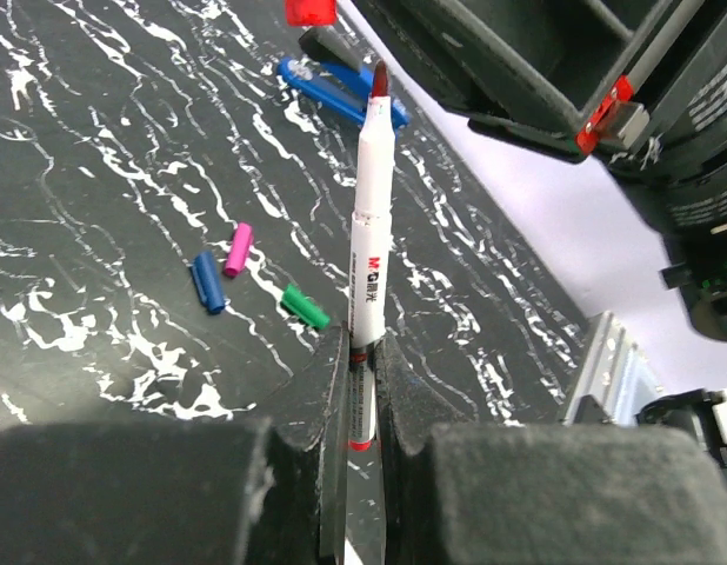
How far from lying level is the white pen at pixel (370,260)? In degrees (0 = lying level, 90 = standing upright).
51°
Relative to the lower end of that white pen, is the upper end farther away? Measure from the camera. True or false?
false
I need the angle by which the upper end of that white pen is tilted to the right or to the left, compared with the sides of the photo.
right by 4°
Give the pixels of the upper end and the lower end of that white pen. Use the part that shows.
(383,61) and (358,450)
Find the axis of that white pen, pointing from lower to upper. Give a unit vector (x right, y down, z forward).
[0.05, -0.84, -0.54]
